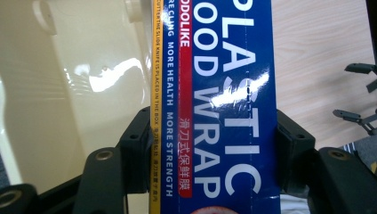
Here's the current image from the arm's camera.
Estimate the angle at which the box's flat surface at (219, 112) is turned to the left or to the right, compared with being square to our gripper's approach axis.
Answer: 4° right
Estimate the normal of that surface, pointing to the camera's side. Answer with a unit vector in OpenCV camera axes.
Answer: x=0.06, y=-0.14, z=-0.99
